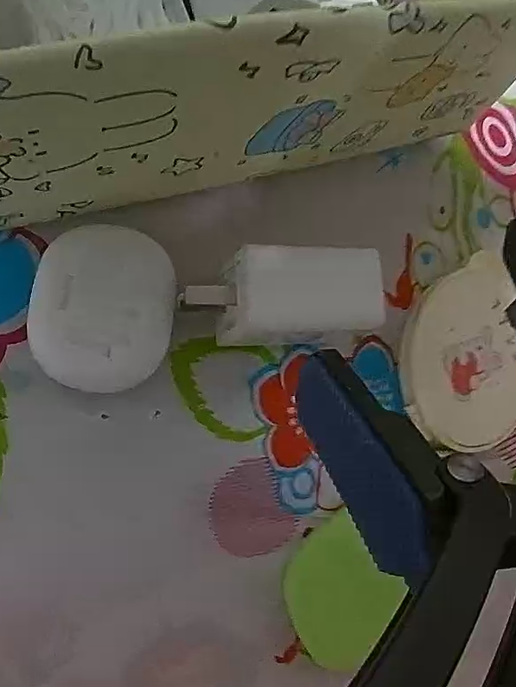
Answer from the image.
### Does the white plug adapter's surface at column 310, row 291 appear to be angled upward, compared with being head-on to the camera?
Yep

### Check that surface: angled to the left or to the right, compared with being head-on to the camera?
To the right

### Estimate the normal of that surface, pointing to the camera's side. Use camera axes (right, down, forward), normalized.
x=0.33, y=-0.08, z=-0.94

